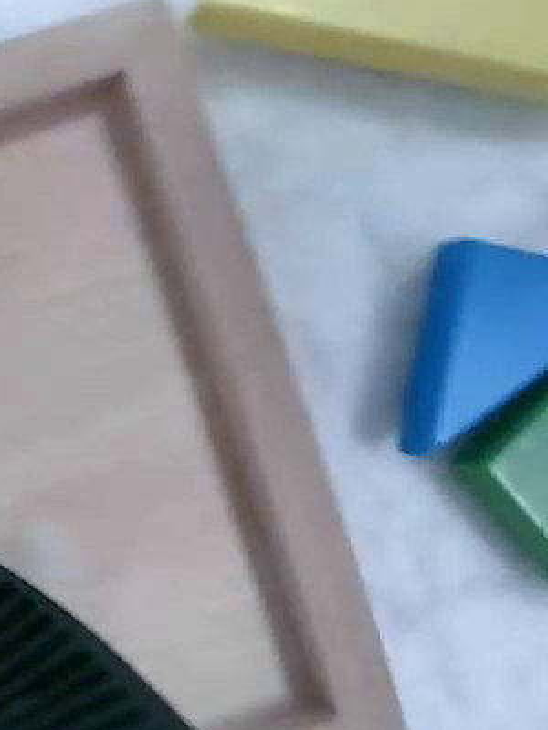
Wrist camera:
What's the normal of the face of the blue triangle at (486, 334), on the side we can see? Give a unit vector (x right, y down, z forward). (0.45, 0.05, -0.89)
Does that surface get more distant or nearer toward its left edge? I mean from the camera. Nearer.
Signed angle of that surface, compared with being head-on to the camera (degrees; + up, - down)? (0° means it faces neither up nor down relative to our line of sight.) -2
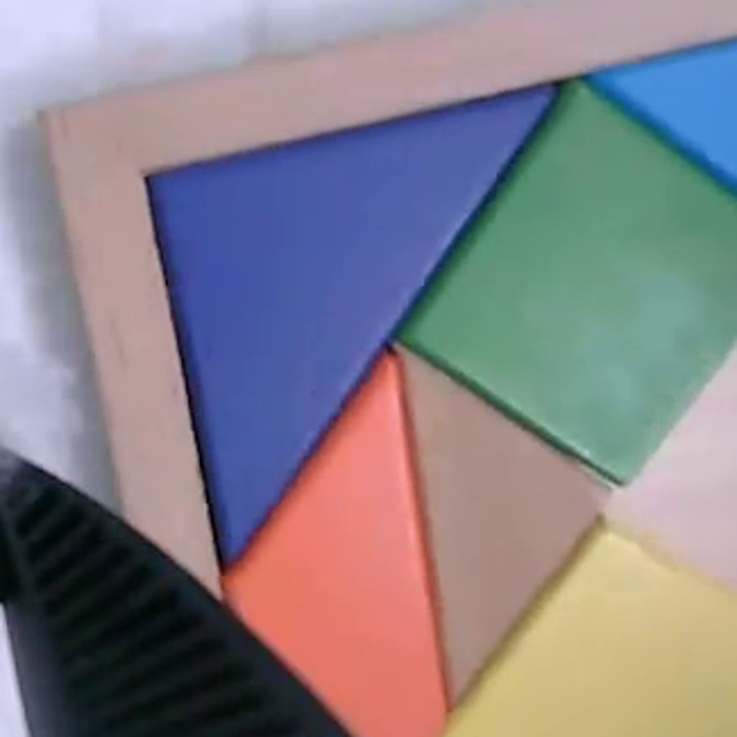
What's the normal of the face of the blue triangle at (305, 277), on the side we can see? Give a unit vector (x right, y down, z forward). (0.34, 0.27, -0.90)
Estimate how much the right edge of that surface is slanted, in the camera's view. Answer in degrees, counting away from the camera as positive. 17
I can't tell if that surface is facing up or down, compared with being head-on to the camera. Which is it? Down.
